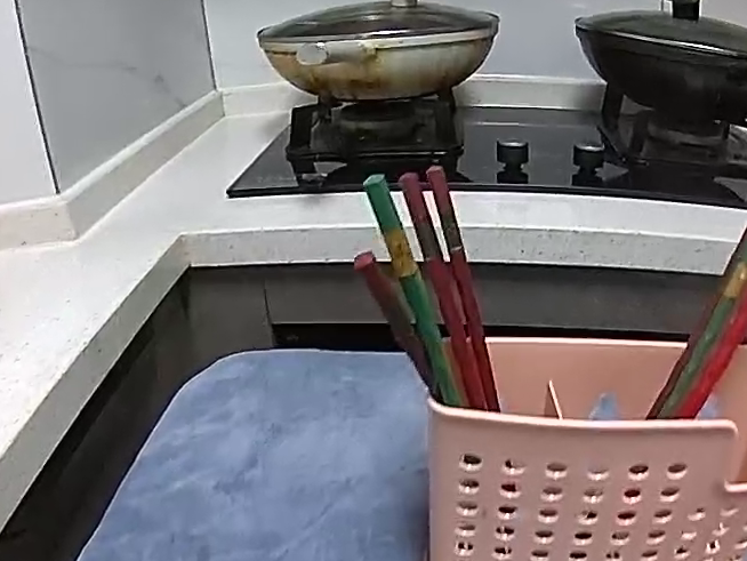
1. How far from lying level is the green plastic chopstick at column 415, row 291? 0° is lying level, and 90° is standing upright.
73 degrees
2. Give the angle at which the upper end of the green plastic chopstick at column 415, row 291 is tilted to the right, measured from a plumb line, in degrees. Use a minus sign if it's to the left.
-17
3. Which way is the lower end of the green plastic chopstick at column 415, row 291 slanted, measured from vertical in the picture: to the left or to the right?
To the right
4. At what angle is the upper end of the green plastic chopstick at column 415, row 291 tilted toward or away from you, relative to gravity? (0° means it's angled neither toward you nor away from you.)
0 degrees
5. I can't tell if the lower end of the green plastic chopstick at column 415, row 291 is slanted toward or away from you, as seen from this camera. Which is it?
Away from me
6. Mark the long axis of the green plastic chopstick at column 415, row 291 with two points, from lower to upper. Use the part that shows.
column 456, row 407 and column 371, row 175
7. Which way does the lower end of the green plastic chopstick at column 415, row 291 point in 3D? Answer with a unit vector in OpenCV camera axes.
(0.34, 0.85, 0.40)
